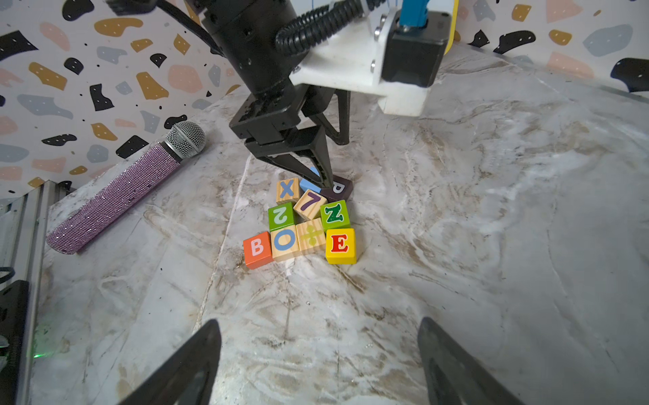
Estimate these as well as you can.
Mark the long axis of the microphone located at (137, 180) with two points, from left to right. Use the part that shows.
(57, 251) and (198, 126)
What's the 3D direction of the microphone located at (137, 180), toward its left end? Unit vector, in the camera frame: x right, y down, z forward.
[-0.67, 0.71, -0.22]
